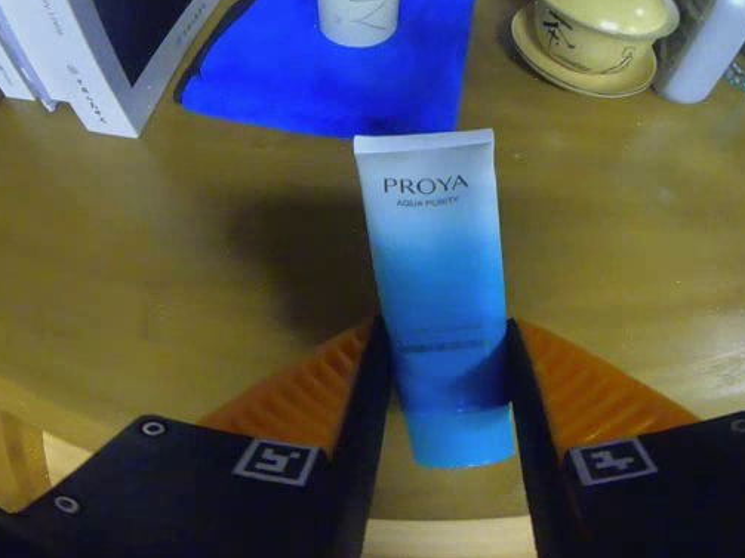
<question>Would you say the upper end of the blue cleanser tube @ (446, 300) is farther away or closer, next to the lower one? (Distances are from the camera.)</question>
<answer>closer</answer>
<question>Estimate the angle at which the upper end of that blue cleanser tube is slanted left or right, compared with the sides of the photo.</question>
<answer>left by 7 degrees</answer>
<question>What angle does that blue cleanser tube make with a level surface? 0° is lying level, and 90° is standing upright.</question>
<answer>32 degrees</answer>
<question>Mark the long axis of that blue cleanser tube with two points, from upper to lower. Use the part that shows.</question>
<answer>(426, 130) and (467, 466)</answer>
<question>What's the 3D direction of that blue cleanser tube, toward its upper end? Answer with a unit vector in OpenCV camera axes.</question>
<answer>[-0.11, -0.96, -0.25]</answer>
